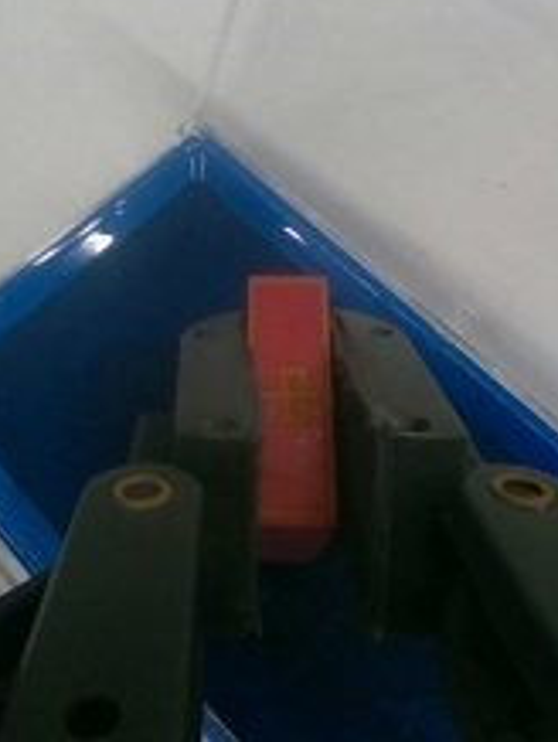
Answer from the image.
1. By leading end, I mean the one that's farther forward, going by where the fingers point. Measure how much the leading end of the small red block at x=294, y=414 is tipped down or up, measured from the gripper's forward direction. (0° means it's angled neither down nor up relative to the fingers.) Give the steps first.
Ends: upper x=287, y=275; lower x=302, y=560
Axis, lower to upper (right, down, forward): (-0.04, -0.91, 0.41)
Fingers: (-0.08, -0.36, 0.93)
Result: 45 degrees up
